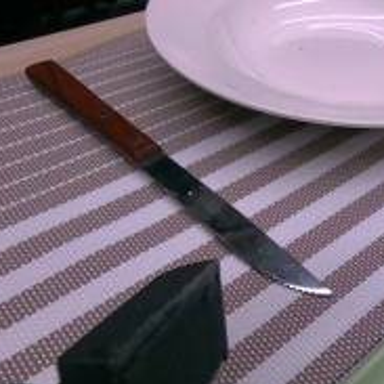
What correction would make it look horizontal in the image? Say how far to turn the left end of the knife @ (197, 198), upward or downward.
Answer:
turn it down by 40°
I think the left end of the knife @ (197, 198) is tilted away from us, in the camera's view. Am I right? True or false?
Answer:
true
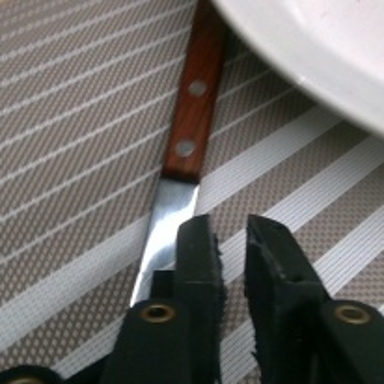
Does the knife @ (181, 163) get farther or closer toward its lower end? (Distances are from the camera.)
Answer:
closer
